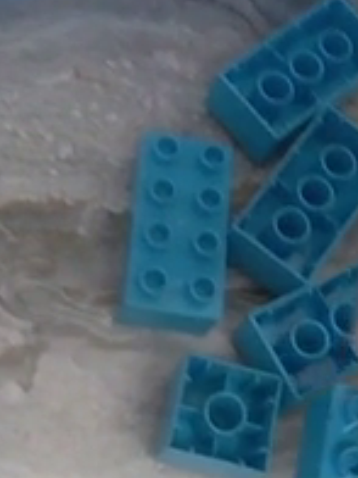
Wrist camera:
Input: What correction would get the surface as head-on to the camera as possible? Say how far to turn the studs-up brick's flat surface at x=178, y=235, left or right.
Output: Turn it 14 degrees left.
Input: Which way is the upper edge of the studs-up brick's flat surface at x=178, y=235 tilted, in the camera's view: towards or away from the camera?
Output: Away.
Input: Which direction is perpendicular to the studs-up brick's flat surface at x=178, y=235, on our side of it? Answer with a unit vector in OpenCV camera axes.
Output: x=0.22, y=-0.40, z=-0.89
